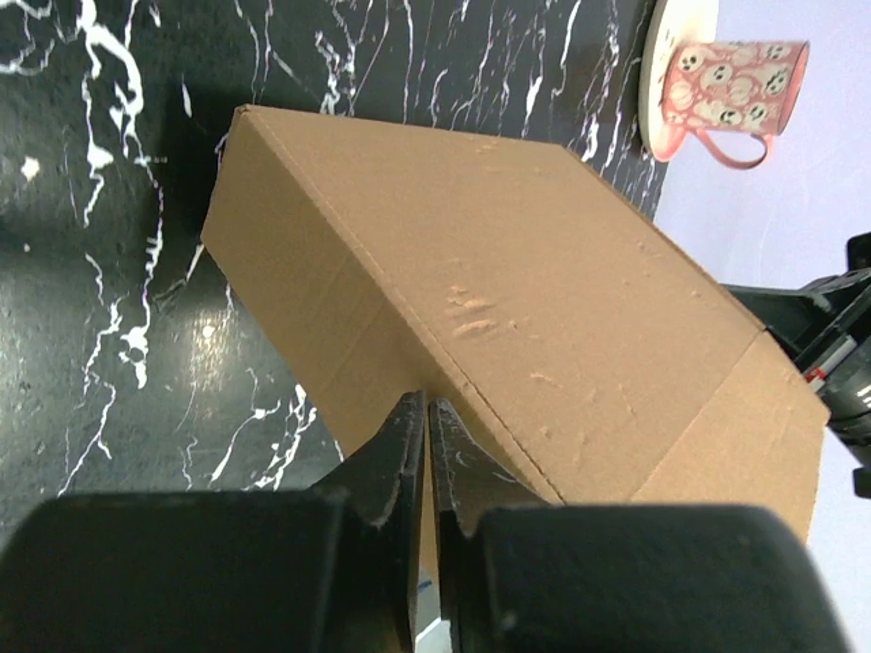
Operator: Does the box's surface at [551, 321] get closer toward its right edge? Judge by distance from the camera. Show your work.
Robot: Normal (right, down, forward): (0.48, -0.64, -0.60)
Result: No.
